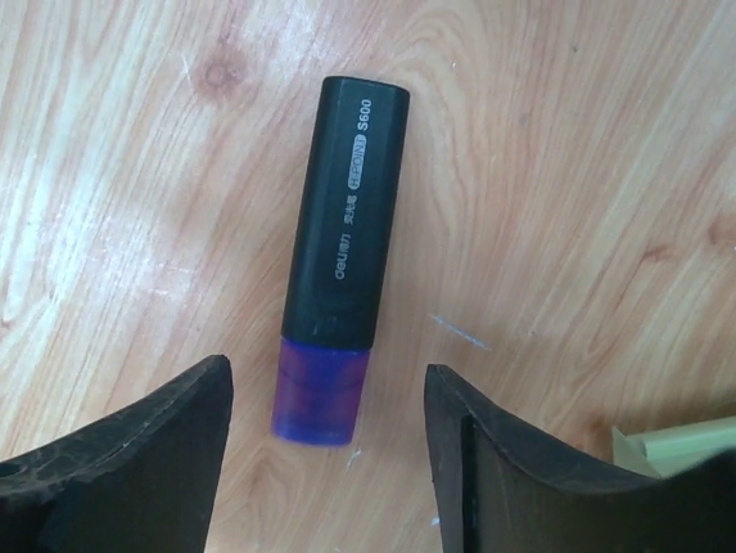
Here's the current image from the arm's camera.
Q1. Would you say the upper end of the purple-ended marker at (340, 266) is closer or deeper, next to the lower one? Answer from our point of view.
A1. closer

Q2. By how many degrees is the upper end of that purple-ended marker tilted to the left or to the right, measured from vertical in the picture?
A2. right by 11°

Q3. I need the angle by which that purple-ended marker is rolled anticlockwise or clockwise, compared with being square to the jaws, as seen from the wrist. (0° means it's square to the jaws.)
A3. clockwise by 14°

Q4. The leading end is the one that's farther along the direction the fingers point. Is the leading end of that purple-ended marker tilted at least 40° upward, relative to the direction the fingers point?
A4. yes

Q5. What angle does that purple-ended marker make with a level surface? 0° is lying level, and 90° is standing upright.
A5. 3°

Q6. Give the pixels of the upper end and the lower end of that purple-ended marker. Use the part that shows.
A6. (375, 81) and (306, 443)

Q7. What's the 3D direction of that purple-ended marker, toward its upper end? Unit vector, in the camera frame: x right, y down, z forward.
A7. [0.19, -0.97, -0.17]

